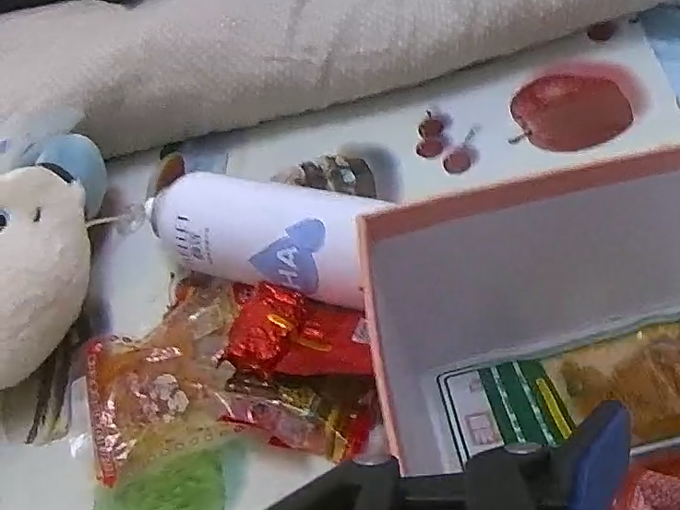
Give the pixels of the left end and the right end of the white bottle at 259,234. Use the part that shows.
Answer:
145,213 and 375,253
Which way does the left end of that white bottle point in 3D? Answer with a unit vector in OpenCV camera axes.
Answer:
x=-0.88, y=-0.14, z=0.46
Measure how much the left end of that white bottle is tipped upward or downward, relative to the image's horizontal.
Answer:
upward by 10°
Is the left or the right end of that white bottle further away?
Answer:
the left end
